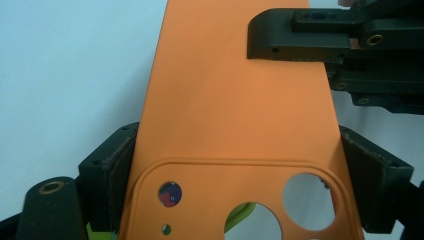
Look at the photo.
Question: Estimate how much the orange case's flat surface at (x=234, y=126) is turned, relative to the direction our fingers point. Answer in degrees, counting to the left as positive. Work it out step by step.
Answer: Normal (right, down, forward): [-0.02, -0.38, -0.92]
Fingers: [0.00, -0.30, 0.95]
Result: 2

